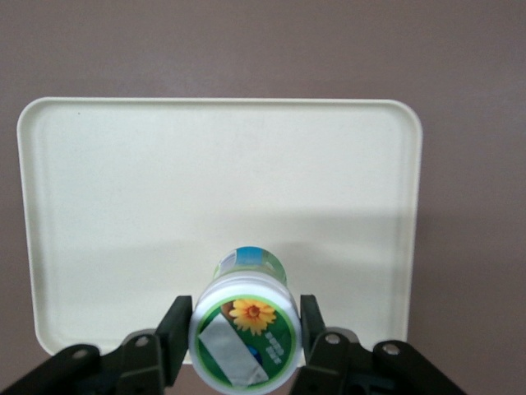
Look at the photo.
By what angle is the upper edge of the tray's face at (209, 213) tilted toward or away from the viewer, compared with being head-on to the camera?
Toward the viewer by 10°
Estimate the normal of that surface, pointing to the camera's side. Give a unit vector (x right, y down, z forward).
[-0.04, 0.12, -0.99]
